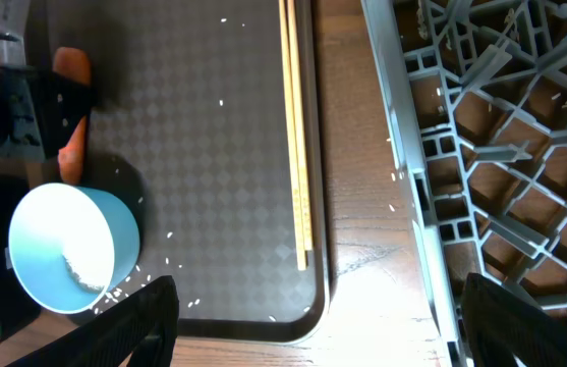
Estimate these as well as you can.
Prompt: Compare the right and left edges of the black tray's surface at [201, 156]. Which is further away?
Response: The left edge.

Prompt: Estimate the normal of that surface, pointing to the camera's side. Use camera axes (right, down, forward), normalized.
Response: [-0.32, 0.06, -0.94]

